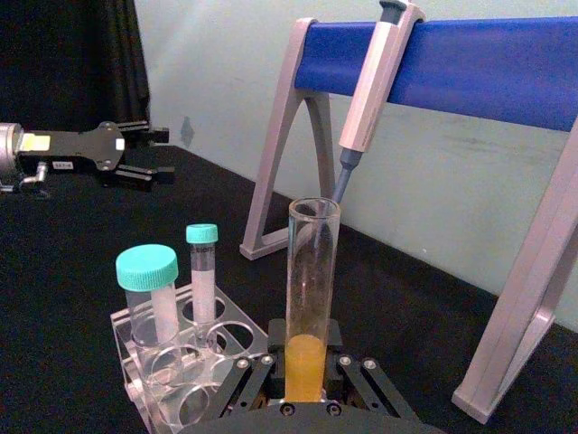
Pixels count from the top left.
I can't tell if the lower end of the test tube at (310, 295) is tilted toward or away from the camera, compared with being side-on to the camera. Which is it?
away
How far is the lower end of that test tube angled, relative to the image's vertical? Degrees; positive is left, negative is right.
5
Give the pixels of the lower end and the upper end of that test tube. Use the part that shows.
(300, 402) and (319, 197)
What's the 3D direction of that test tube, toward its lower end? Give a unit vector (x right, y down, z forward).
x=-0.05, y=0.91, z=0.42
